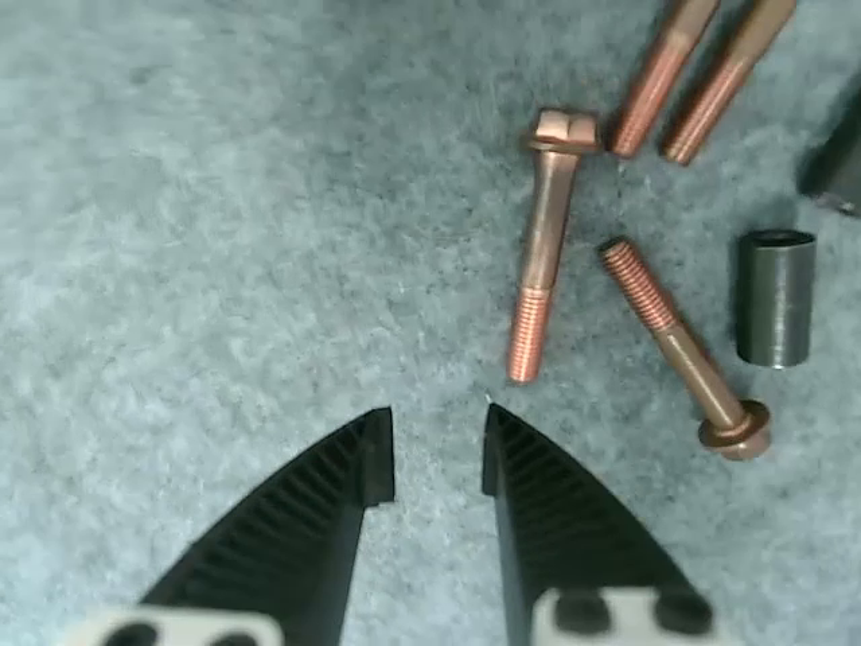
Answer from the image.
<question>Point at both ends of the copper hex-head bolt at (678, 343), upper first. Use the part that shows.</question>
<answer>(610, 241) and (754, 456)</answer>
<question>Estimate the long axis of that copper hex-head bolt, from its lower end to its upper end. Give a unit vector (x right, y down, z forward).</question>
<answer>(-0.59, -0.78, -0.19)</answer>
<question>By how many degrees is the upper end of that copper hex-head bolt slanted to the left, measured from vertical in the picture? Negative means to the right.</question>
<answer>34</answer>
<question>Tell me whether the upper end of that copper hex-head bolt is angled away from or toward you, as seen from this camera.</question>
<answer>toward</answer>
